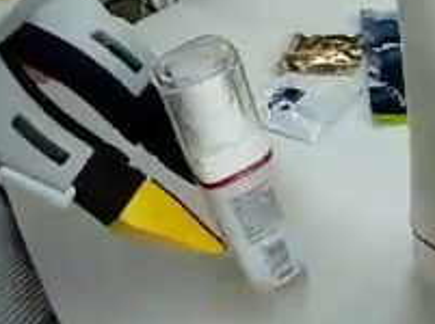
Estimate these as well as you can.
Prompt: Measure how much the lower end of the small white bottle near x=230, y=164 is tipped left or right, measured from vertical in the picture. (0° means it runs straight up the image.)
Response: 20° right

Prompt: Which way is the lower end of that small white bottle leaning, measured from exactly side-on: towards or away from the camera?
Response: away

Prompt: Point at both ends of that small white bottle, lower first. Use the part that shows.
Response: x=276, y=286 and x=188, y=41

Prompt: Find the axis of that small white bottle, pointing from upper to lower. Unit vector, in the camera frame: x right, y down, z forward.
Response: x=0.30, y=0.79, z=0.54

